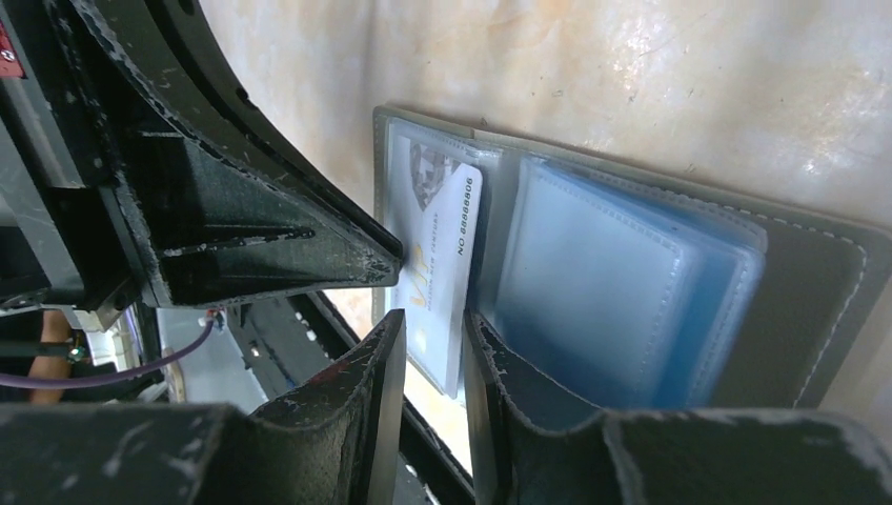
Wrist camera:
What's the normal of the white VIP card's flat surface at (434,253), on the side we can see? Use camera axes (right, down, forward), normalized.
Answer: x=-0.82, y=0.16, z=-0.55
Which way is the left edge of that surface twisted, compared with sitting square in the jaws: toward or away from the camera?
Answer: away
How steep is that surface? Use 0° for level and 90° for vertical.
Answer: 7°
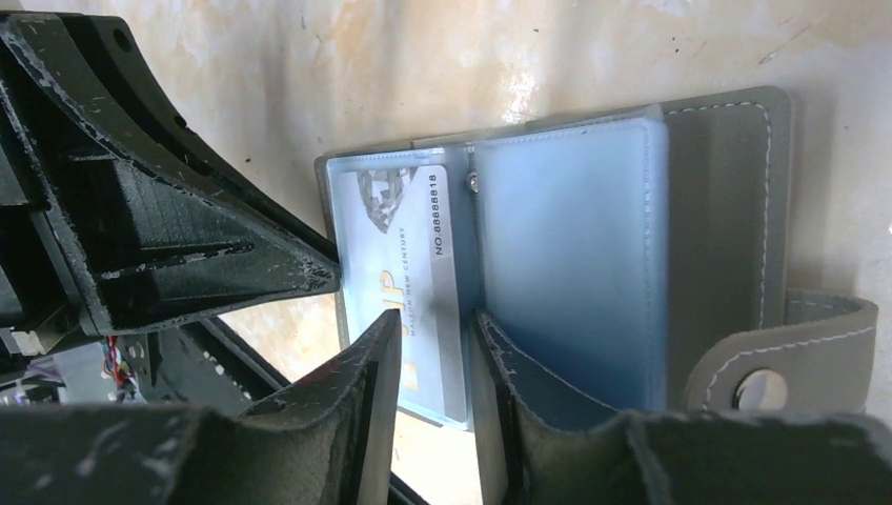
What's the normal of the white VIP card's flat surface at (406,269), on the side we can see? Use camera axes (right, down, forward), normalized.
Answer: x=-0.67, y=0.18, z=-0.72
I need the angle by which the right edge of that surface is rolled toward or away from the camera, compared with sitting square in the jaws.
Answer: 43° toward
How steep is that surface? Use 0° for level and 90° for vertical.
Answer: 4°
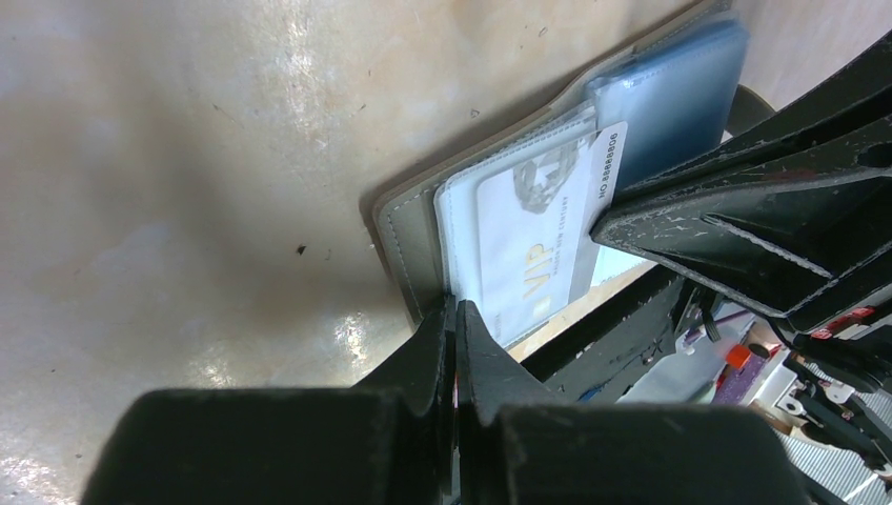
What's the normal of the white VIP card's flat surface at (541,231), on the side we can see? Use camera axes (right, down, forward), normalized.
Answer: x=0.51, y=0.56, z=-0.66
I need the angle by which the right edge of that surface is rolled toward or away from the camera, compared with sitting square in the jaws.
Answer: 31° away
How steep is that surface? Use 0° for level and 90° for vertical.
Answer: 8°
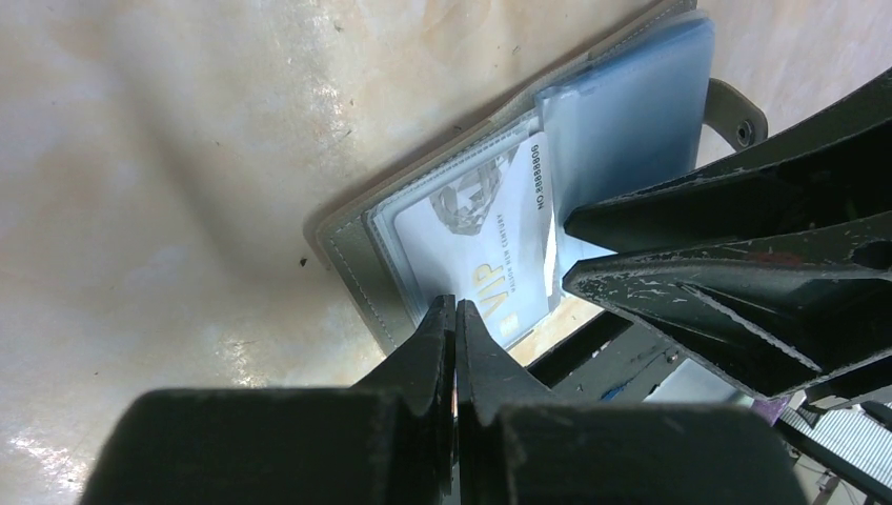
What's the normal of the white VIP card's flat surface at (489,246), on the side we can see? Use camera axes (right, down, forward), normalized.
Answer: x=0.54, y=0.47, z=-0.70
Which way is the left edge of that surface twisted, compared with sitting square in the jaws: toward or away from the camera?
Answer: toward
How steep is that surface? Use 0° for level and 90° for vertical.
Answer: 4°
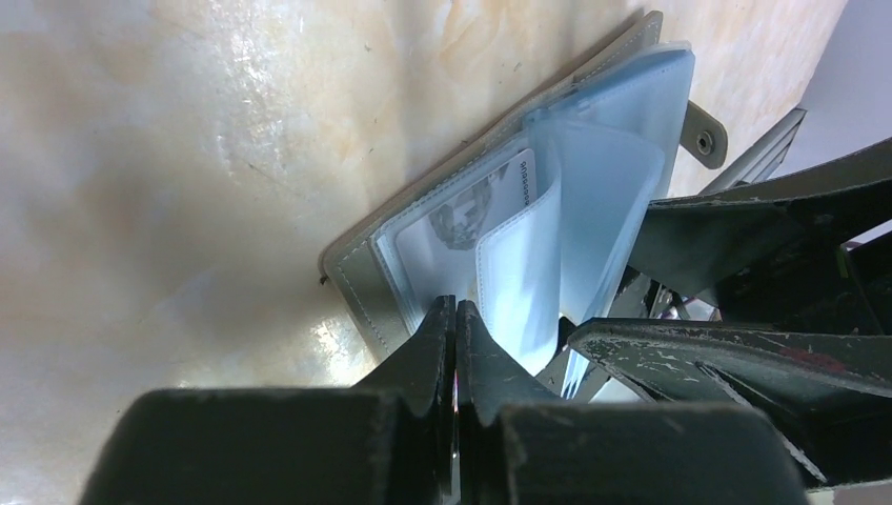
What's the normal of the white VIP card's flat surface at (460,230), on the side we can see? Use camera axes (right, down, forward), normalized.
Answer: x=0.60, y=0.35, z=-0.72
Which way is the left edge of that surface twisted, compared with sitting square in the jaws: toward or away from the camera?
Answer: toward
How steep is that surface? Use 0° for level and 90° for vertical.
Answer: 11°
